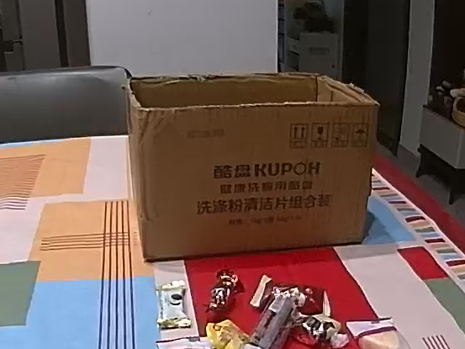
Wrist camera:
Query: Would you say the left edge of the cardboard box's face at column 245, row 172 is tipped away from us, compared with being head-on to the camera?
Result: No
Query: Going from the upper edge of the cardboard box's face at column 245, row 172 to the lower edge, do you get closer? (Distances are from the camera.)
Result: No
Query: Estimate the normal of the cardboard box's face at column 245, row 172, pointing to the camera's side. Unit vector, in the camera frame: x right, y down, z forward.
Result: [0.23, 0.38, -0.90]
